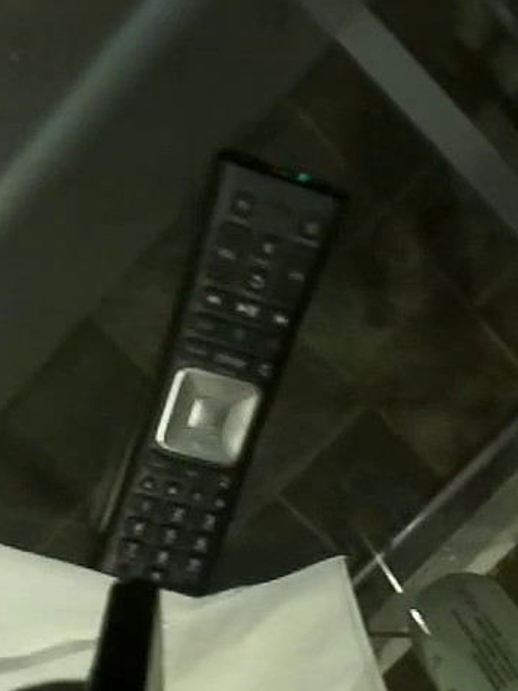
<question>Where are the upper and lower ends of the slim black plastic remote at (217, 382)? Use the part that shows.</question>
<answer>(290, 170) and (148, 586)</answer>
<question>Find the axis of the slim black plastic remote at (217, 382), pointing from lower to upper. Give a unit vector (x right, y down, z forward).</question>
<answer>x=0.33, y=-0.93, z=-0.19</answer>
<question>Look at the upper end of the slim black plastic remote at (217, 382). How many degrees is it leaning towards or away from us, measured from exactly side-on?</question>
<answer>Towards us by 14°.</answer>
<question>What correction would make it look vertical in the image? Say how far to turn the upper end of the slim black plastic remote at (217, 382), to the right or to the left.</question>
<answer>Turn it to the left by 19°.</answer>
